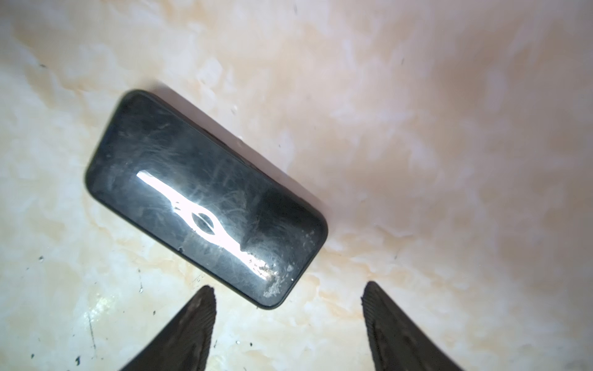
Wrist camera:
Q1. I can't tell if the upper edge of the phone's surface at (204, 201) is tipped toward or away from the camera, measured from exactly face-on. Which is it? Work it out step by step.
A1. Normal (right, down, forward): (0.03, 0.19, -0.98)
Result: toward the camera

